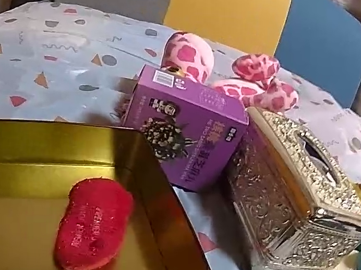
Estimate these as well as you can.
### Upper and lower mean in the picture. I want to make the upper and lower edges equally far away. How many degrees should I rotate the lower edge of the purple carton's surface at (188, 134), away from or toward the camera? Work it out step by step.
Normal (right, down, forward): x=-0.04, y=0.49, z=-0.87
Result: Turn it 29° toward the camera.

